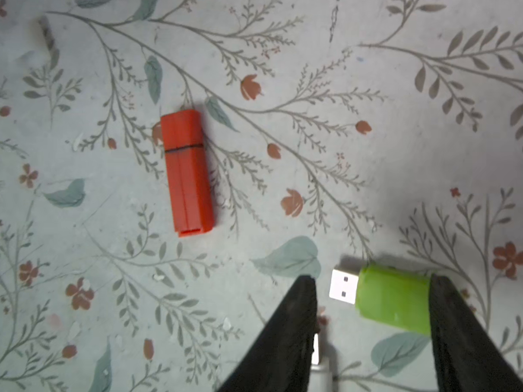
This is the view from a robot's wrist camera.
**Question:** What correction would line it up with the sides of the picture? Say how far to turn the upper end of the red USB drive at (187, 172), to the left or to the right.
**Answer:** turn it right by 6 degrees

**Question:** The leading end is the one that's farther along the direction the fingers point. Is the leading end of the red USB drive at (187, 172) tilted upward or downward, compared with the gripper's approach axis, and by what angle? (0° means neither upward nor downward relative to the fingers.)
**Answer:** up by 61 degrees

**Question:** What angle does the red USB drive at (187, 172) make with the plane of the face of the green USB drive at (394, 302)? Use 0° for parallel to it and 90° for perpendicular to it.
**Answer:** 1 degree

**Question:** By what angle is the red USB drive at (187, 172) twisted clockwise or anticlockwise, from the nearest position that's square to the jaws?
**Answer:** anticlockwise by 10 degrees

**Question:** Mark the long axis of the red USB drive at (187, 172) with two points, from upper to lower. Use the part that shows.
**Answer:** (180, 109) and (194, 235)

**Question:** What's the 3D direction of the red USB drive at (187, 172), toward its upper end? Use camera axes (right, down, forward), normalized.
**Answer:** (-0.16, -0.98, -0.10)

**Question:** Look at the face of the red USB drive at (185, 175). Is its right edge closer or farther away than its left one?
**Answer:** closer

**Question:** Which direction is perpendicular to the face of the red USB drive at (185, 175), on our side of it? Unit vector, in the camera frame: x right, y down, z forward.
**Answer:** (-0.49, 0.17, -0.86)

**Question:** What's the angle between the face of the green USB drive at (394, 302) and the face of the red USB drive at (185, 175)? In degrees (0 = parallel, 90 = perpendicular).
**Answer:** 3 degrees

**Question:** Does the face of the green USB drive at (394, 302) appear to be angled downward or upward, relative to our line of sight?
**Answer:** down

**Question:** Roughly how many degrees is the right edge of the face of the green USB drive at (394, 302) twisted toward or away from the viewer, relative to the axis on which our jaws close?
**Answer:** toward by 6 degrees

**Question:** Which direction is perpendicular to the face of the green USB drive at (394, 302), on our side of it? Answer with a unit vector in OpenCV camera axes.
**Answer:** (-0.45, 0.15, -0.88)

